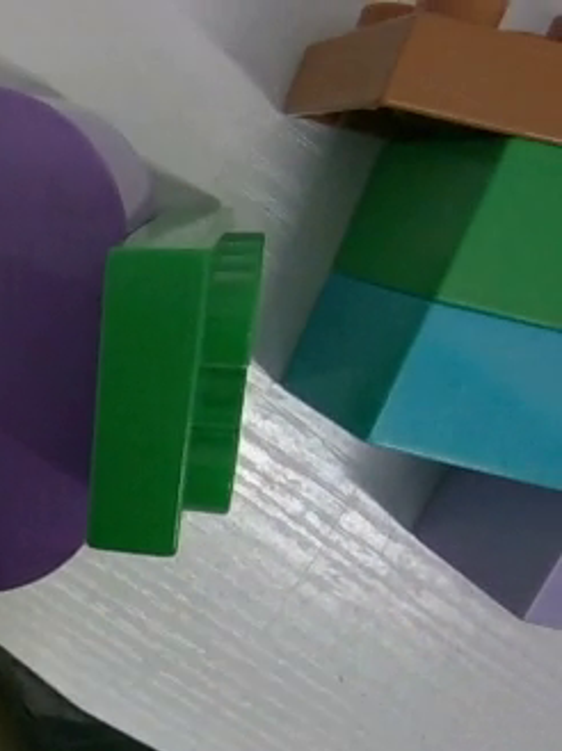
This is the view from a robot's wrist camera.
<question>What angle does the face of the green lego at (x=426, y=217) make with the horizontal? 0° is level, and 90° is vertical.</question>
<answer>87 degrees</answer>
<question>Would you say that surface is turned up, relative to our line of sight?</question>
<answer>Yep</answer>
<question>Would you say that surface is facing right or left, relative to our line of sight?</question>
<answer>Left</answer>
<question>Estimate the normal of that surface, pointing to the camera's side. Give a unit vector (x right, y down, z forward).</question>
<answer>[-0.87, -0.26, -0.42]</answer>
